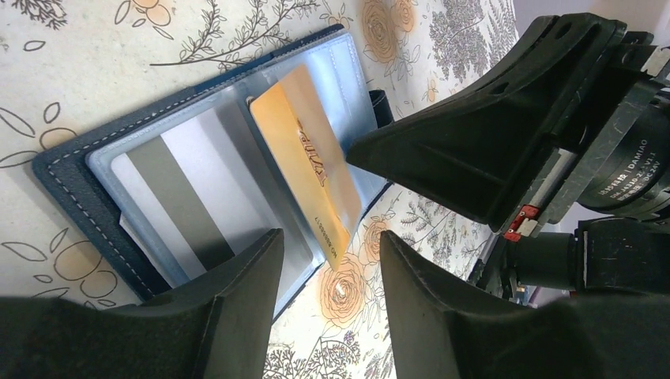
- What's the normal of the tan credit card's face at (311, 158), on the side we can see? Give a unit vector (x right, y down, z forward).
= (0.87, -0.15, -0.48)
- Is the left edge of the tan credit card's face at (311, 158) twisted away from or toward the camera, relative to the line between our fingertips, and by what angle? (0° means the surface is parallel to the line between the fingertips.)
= 60° toward the camera
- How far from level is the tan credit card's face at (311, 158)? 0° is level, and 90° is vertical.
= 15°
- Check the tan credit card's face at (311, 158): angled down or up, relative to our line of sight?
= Up
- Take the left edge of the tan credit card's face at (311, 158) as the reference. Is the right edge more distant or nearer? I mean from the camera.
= More distant
